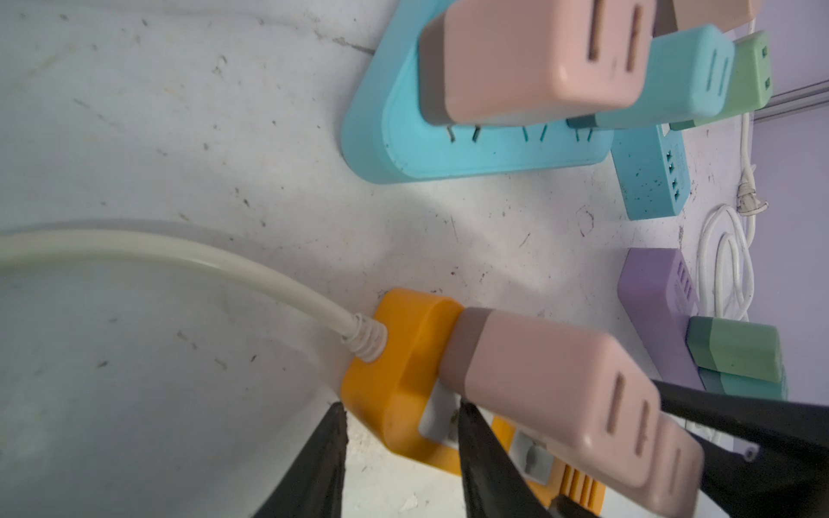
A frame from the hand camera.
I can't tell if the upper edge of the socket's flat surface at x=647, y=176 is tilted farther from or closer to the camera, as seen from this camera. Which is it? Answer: closer
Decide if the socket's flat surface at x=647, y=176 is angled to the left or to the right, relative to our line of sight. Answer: left
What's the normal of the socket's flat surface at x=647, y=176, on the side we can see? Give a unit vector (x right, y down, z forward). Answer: [-0.66, 0.58, -0.48]
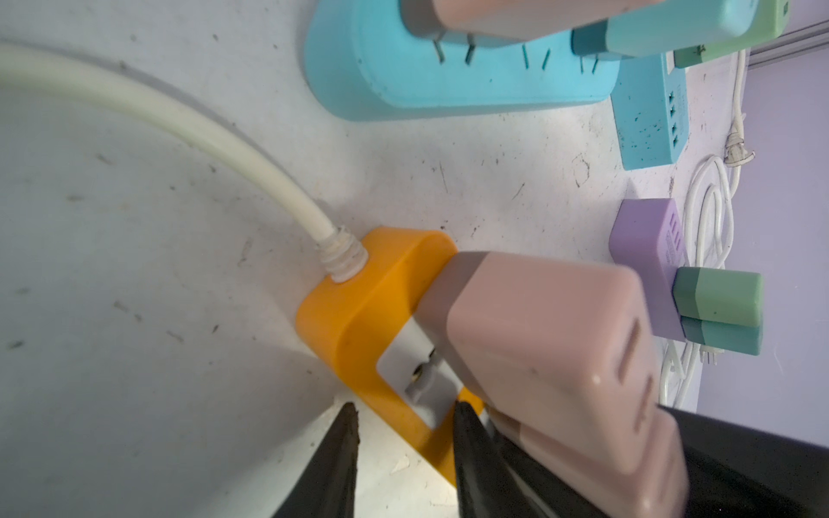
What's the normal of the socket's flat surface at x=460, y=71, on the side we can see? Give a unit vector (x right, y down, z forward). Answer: [0.63, 0.27, -0.73]
